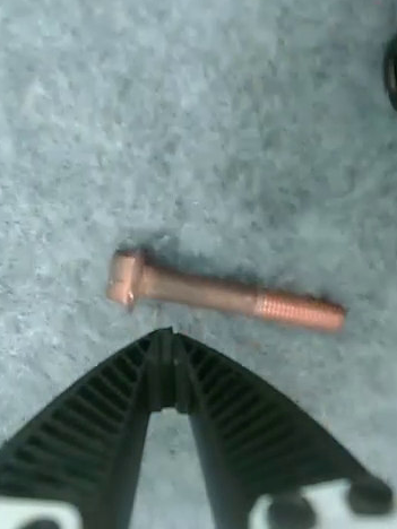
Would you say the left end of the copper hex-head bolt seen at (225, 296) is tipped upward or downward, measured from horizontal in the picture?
up
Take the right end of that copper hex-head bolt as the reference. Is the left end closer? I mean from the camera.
yes
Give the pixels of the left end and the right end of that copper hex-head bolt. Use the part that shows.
(109, 275) and (344, 318)
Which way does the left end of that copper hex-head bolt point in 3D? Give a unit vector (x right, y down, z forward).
x=-0.97, y=-0.18, z=-0.13
